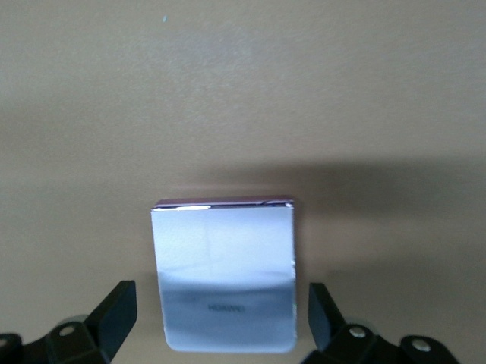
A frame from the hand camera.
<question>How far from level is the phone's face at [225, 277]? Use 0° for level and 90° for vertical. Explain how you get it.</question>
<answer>Normal (right, down, forward): (-0.10, 0.12, -0.99)
Up: (-0.14, 0.15, -0.98)
Result: 3°</answer>
